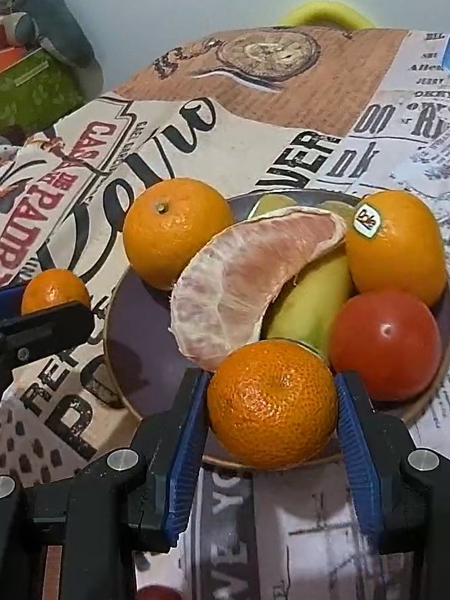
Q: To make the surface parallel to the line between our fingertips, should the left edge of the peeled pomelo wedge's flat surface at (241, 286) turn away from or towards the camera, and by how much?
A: Turn it 11 degrees away from the camera.
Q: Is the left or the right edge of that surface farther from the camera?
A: Right.
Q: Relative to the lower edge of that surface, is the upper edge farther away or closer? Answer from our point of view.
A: Farther away.
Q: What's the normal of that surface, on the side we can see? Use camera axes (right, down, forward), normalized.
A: x=0.11, y=-0.32, z=-0.94
